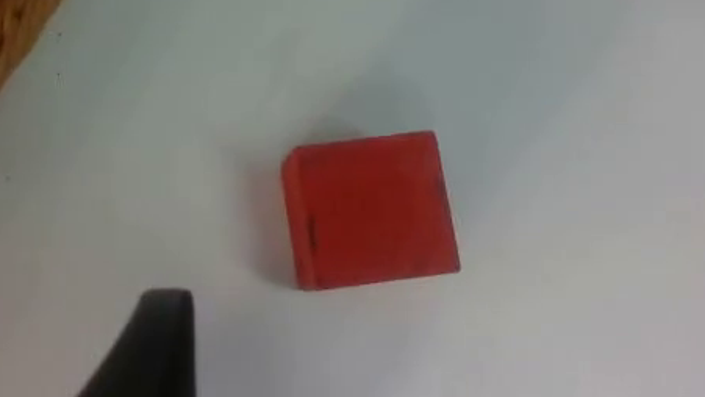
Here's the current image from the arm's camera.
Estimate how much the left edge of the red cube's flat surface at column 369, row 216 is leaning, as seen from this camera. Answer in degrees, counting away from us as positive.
-12
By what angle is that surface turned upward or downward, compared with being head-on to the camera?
6° upward
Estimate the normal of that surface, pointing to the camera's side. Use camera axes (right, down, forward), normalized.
[0.19, -0.11, -0.98]
